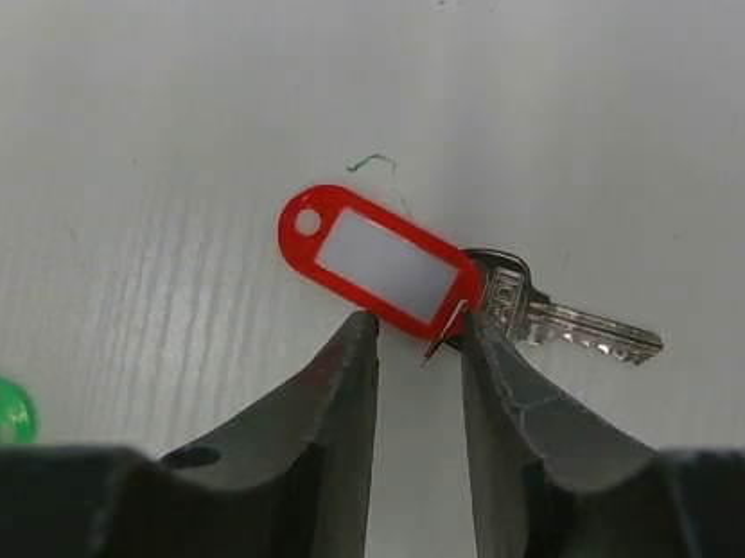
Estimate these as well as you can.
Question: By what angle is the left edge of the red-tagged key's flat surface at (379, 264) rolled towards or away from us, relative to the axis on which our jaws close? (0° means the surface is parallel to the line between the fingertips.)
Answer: 0 degrees.

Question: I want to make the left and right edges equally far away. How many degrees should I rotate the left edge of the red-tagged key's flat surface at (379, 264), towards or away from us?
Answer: Turn it towards us by 4 degrees.

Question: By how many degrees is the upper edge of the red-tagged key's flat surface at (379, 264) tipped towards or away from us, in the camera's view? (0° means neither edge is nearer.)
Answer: Away by 1 degree.

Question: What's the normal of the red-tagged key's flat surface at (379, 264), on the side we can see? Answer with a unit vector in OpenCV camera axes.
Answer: (-0.07, 0.00, -1.00)

